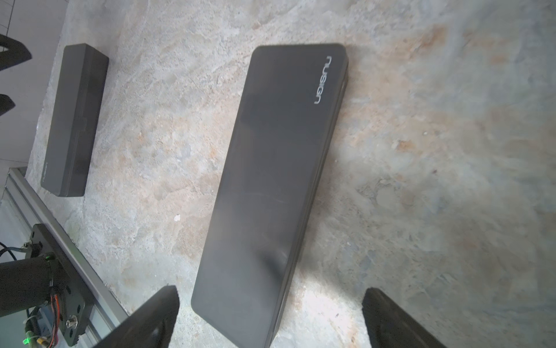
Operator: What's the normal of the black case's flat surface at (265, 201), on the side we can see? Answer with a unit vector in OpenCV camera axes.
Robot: (-0.39, -0.12, -0.91)
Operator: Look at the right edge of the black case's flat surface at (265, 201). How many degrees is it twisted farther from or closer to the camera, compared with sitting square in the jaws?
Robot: closer by 25°
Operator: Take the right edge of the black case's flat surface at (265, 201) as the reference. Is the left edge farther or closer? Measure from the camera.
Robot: farther
